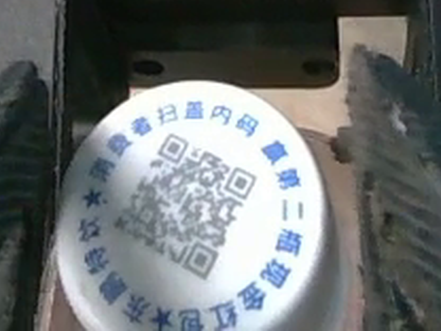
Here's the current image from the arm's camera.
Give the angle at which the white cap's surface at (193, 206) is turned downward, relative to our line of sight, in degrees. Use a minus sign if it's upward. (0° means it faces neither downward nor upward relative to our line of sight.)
-18
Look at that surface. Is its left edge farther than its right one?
yes
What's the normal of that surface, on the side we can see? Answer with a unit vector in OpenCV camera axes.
(-0.11, -0.35, -0.93)
